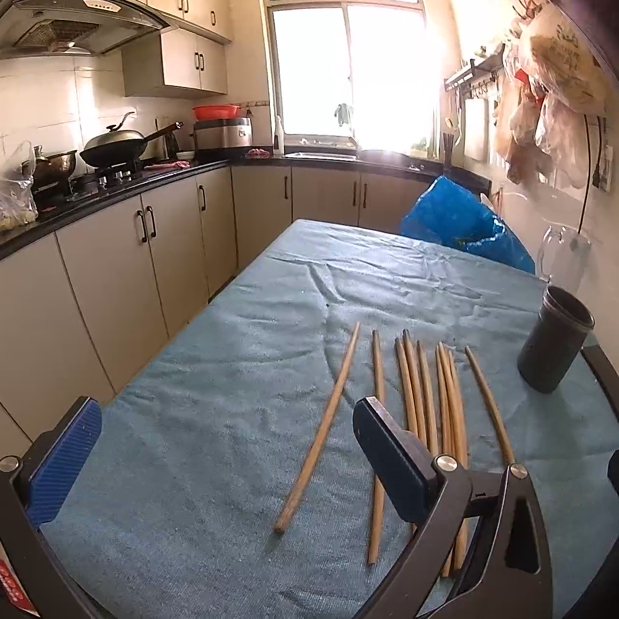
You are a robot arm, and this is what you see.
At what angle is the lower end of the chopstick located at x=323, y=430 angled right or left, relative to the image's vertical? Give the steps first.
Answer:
Ends: lower x=276, y=532; upper x=358, y=322
Result: 21° left
